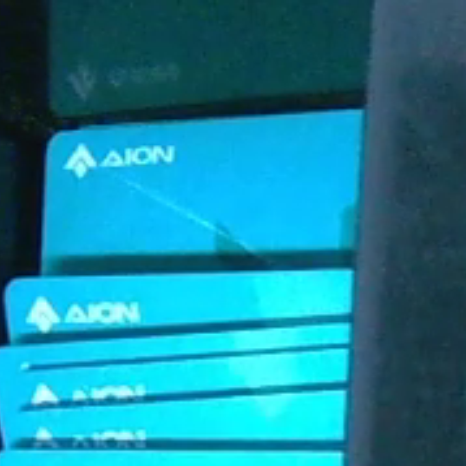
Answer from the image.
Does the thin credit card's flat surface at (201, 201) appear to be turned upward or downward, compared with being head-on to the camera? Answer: up
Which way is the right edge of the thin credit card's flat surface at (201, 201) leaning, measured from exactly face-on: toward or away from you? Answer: toward
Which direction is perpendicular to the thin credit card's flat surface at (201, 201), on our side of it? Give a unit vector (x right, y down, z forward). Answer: [-0.50, -0.37, -0.78]
